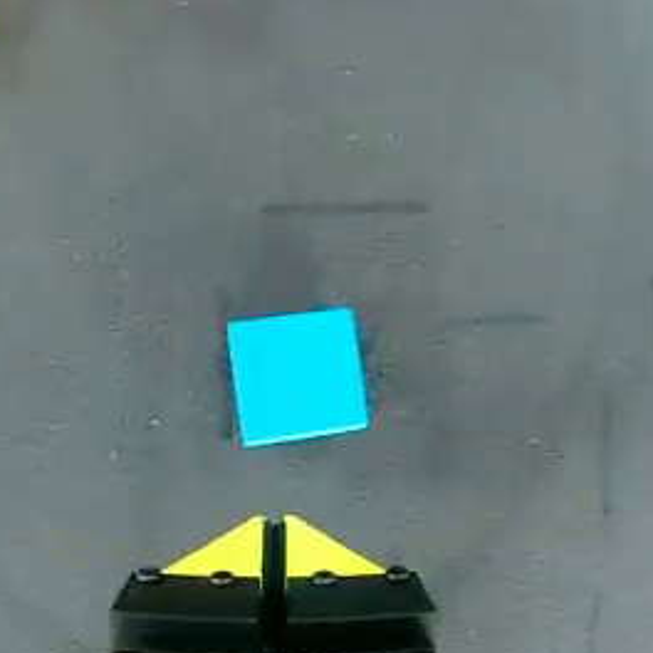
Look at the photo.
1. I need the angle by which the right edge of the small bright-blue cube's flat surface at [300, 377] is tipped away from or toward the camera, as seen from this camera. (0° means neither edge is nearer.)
5 degrees away.
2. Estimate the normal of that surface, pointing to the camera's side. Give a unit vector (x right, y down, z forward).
x=0.13, y=-0.07, z=-0.99
